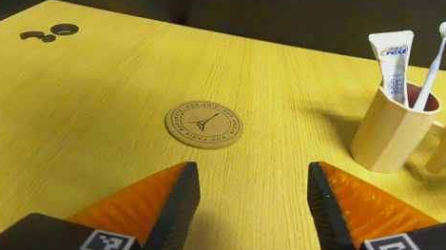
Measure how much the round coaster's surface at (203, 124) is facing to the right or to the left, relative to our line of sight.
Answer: To the right by 9 deg.
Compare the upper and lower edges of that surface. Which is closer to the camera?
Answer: The lower edge.
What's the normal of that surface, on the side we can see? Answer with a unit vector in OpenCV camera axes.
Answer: x=0.15, y=-0.72, z=-0.67
